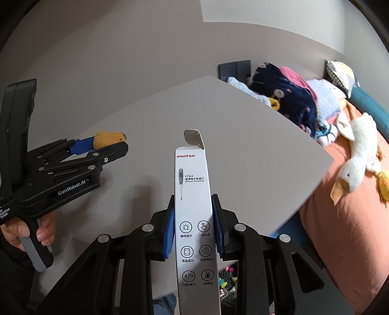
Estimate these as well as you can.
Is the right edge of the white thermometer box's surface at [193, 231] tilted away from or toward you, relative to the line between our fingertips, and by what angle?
1 degree away
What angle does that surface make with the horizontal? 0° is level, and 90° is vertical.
9 degrees
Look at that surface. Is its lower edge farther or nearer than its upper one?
Nearer
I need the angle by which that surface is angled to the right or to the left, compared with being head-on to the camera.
2 degrees right
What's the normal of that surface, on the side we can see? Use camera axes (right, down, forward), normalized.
x=0.03, y=-0.61, z=-0.79
